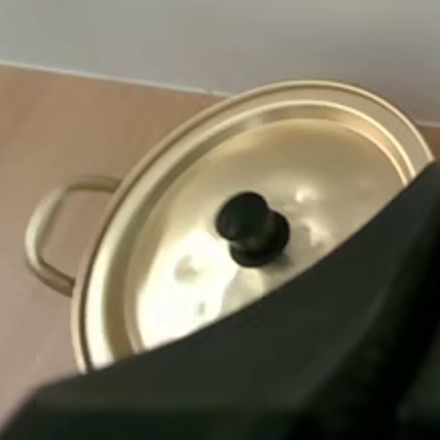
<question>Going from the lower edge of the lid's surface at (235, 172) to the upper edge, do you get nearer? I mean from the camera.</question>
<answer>no</answer>
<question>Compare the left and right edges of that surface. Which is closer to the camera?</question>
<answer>right</answer>
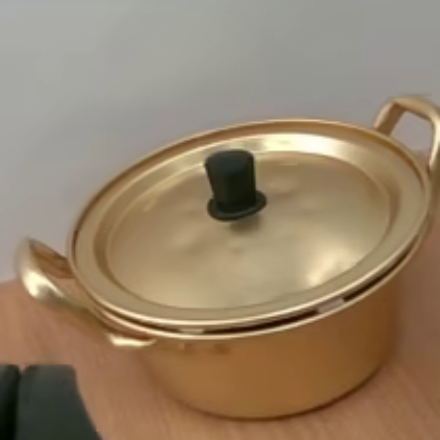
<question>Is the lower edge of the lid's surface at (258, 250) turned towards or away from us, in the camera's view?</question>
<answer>towards</answer>
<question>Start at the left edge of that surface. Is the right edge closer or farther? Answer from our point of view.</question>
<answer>closer</answer>
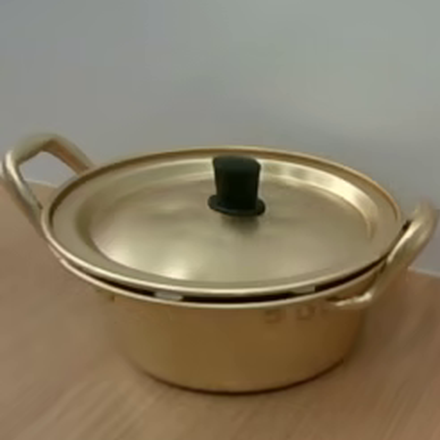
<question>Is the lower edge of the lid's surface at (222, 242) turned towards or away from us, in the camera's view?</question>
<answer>towards</answer>
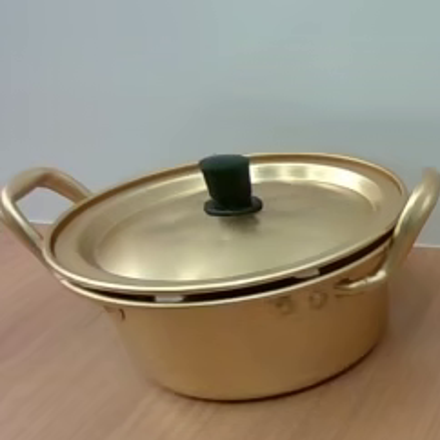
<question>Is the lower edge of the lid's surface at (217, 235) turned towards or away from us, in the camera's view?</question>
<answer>towards</answer>
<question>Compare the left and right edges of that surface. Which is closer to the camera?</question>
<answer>right</answer>
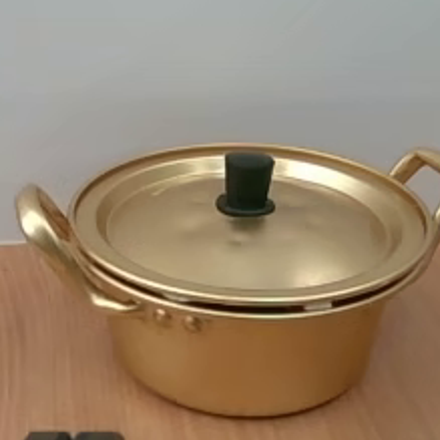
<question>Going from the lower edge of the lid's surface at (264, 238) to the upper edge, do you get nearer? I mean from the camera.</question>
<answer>no</answer>
